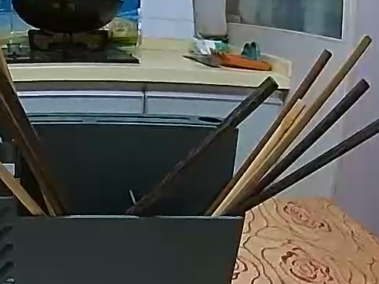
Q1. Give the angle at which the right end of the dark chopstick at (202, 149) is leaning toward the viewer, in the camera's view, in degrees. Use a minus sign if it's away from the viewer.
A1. 21

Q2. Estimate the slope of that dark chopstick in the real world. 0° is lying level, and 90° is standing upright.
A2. 52 deg

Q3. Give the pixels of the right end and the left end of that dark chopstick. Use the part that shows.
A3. (273, 78) and (129, 218)

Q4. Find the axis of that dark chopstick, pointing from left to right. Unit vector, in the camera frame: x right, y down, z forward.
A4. x=0.67, y=-0.66, z=-0.35

